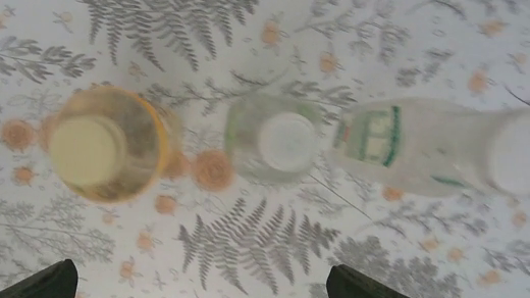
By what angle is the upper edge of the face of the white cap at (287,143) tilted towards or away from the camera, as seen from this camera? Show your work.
Normal (right, down, forward): (0.10, 0.11, -0.99)
Result: Towards by 6°
